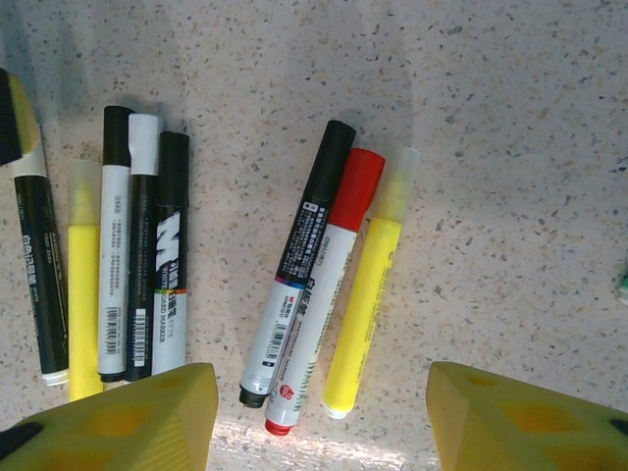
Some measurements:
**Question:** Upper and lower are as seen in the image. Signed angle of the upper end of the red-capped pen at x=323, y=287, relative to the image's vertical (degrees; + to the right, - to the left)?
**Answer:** 18

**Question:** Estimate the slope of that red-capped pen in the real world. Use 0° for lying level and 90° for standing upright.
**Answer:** 1°.

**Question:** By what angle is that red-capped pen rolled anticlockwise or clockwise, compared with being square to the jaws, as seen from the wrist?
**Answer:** Clockwise by 21°.

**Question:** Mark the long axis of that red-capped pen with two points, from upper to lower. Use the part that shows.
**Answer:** x=368, y=150 and x=274, y=434

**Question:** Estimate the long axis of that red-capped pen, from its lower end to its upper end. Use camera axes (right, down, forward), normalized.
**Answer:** [0.31, -0.95, -0.02]

